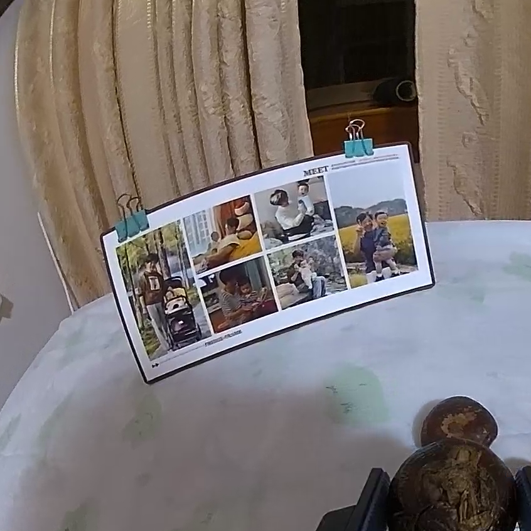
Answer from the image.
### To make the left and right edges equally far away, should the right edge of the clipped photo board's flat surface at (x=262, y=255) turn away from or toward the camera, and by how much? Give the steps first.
Normal (right, down, forward): x=-0.01, y=0.06, z=-1.00
Result: Turn it 1 degree away from the camera.

